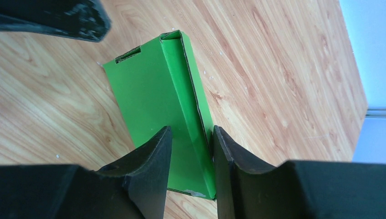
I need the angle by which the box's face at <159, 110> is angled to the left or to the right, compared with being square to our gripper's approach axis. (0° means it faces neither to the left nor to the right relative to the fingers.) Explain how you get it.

Normal (right, down, forward): [-0.57, 0.34, -0.75]
Fingers: [0.00, -0.77, 0.64]
Result: To the left by 38 deg.

